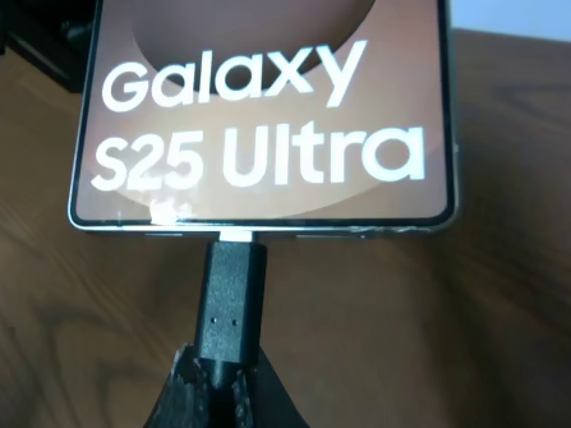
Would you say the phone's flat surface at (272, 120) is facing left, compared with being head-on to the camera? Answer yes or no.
Yes
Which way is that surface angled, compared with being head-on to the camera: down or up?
Up
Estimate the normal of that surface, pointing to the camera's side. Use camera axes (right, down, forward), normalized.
x=-0.10, y=-0.19, z=-0.98
